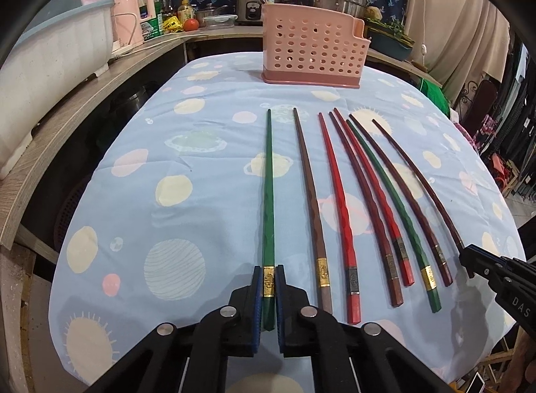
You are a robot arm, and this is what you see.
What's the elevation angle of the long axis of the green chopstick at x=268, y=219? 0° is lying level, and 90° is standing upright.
2 deg
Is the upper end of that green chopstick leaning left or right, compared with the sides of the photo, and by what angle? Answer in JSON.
{"direction": "none", "degrees": 0}
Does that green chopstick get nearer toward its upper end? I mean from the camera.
no
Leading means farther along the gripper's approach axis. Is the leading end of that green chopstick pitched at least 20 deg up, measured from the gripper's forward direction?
yes
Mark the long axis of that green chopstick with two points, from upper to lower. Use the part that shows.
x=268, y=109 and x=268, y=330
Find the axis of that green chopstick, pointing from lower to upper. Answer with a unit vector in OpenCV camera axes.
(0.00, -0.78, 0.63)
